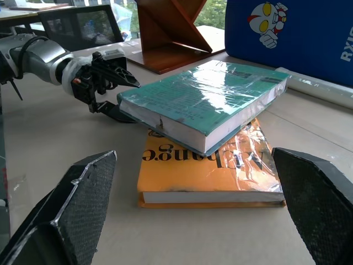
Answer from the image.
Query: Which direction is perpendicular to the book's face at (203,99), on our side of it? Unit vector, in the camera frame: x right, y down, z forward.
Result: [-0.03, -0.85, -0.53]
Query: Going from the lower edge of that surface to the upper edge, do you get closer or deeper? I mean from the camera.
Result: deeper
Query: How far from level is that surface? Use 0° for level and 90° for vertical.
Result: 6 deg
